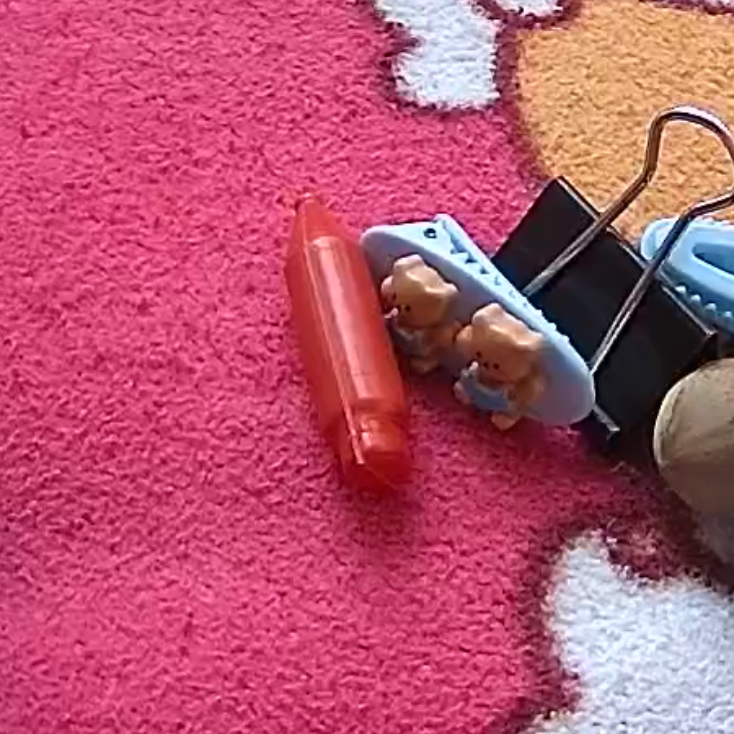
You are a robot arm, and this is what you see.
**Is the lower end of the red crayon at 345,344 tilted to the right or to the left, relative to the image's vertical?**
right

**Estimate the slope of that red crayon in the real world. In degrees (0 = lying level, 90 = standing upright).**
1°

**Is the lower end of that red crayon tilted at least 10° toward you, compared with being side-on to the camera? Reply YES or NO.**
YES

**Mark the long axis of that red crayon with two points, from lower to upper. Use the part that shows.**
383,492 and 308,196

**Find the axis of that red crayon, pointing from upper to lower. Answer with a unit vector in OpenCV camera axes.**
x=0.22, y=0.83, z=-0.52

